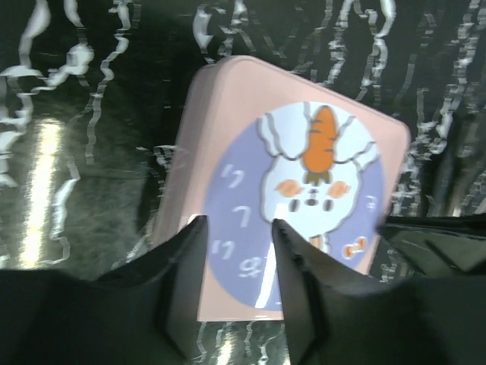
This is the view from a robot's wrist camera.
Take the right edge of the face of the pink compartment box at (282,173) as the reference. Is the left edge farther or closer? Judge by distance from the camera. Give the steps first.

Normal (right, down, forward): [0.39, 0.26, -0.88]
Result: closer

